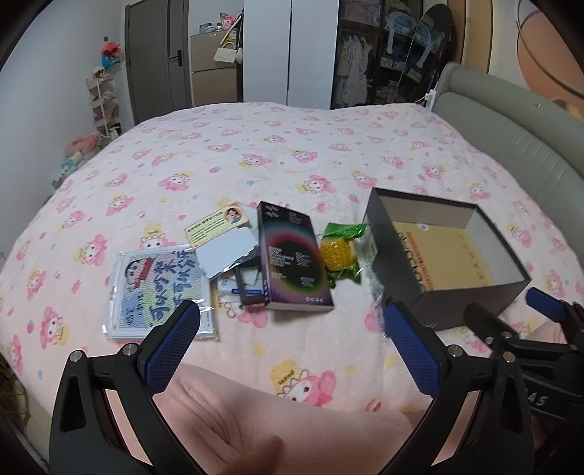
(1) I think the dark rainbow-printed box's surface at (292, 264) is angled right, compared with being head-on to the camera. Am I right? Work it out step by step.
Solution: Normal (right, down, forward): x=0.42, y=-0.62, z=-0.66
Result: Yep.
